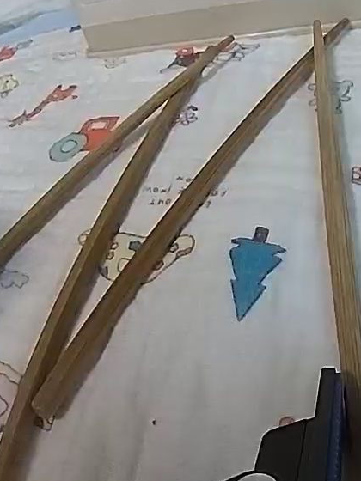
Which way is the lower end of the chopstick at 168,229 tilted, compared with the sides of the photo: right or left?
Left
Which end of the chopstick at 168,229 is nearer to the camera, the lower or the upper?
Lower
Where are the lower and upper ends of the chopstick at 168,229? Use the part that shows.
41,416 and 314,53
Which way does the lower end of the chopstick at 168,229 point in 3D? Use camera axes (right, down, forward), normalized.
x=-0.53, y=0.72, z=-0.45
